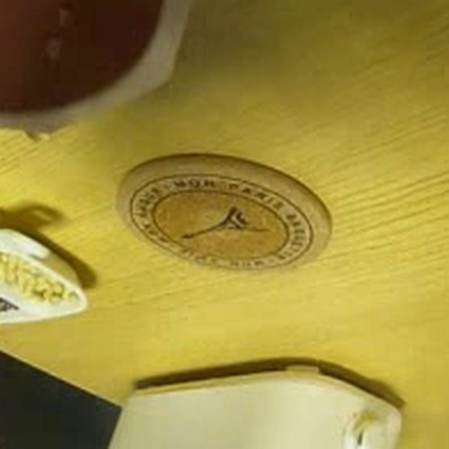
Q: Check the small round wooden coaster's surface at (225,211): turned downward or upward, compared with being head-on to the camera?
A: down
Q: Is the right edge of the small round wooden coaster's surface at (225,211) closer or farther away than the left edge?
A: closer
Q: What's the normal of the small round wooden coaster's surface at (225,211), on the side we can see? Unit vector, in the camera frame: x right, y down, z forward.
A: (-0.21, 0.83, -0.52)
